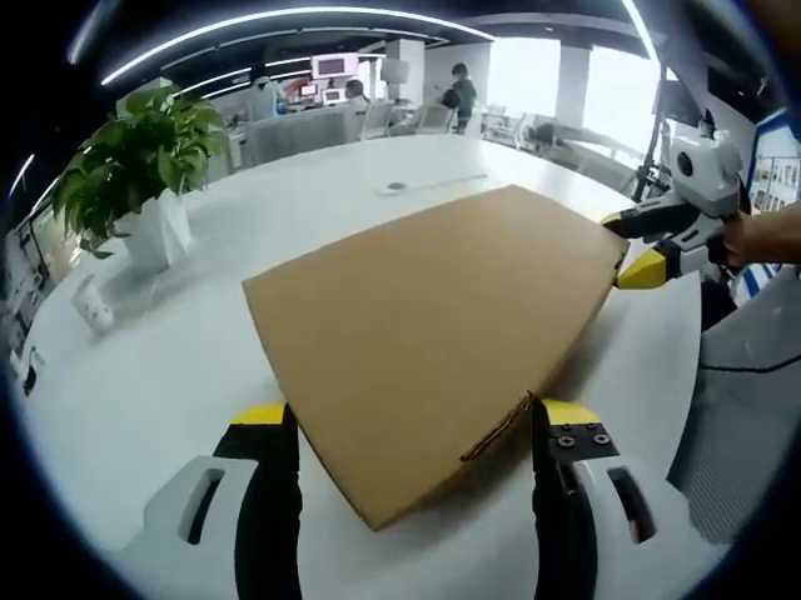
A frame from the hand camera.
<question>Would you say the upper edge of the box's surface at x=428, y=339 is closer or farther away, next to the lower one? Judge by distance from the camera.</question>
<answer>farther away</answer>
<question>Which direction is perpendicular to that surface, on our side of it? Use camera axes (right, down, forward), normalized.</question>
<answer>(0.00, -0.70, -0.71)</answer>
